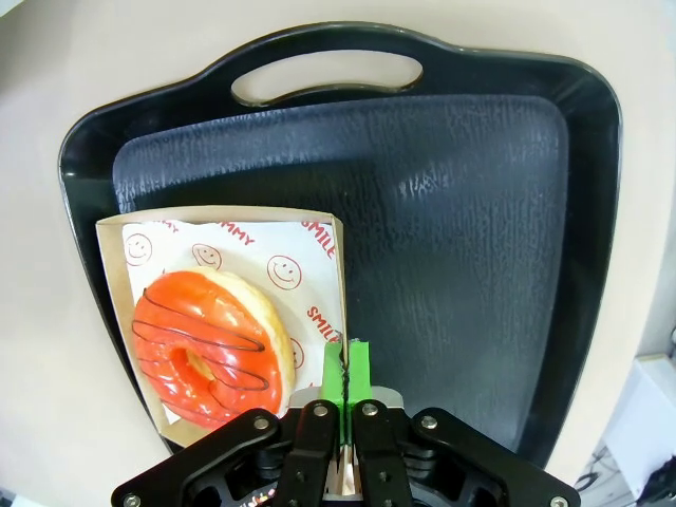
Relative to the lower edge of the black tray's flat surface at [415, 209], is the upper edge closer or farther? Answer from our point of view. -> closer
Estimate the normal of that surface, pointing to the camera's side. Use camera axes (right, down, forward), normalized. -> x=-0.02, y=0.39, z=-0.92
